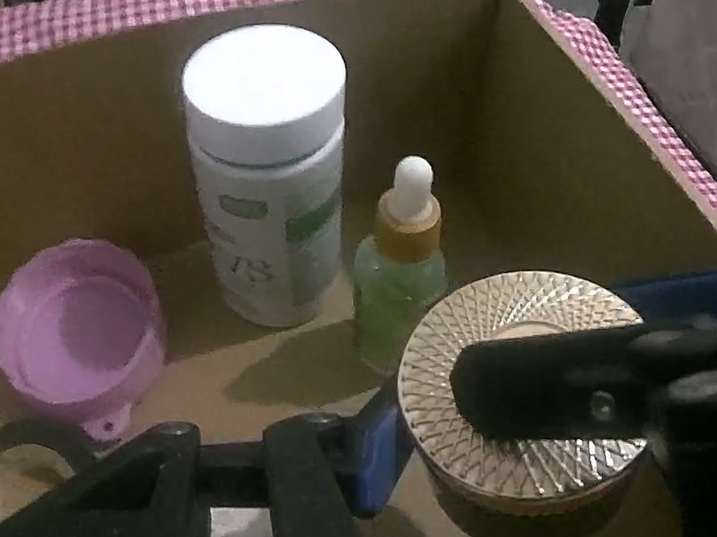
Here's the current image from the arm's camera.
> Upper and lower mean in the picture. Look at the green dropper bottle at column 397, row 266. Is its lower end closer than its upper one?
no
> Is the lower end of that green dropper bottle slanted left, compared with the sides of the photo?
yes
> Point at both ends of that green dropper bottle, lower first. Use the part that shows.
column 373, row 374 and column 424, row 157
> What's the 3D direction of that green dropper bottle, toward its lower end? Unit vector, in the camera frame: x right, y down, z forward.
(-0.14, 0.73, 0.66)
